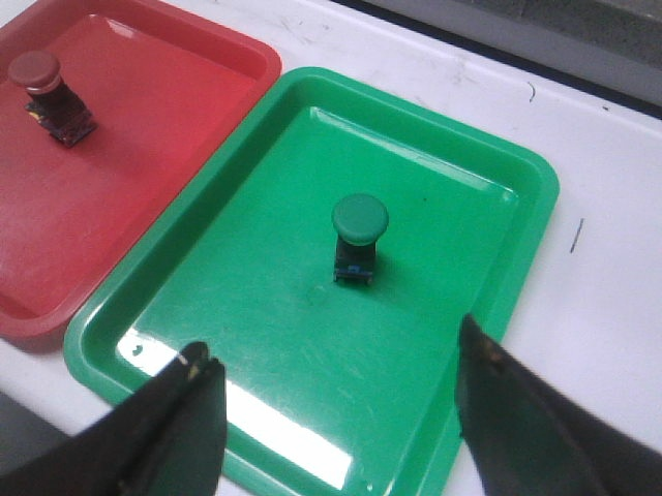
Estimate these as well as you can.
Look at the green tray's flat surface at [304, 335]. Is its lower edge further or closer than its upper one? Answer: Closer
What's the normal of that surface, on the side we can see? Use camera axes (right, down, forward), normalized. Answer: (0.04, -0.48, -0.88)
